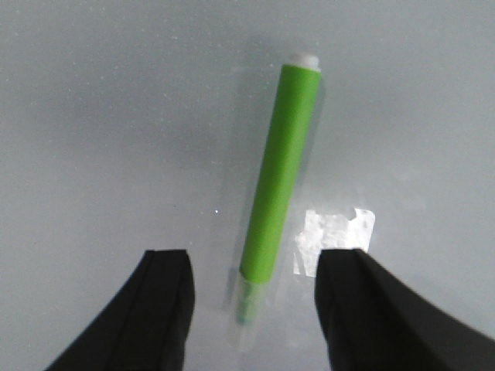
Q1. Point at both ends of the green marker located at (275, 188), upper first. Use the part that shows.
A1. (306, 54) and (243, 325)

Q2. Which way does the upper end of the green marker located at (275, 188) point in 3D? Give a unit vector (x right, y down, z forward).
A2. [0.20, -0.93, -0.30]

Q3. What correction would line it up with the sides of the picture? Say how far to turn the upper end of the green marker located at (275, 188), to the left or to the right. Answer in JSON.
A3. {"turn": "left", "degrees": 13}

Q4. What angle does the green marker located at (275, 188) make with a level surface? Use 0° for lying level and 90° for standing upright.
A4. 3 deg

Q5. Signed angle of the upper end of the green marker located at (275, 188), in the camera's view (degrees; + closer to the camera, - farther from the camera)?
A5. 20

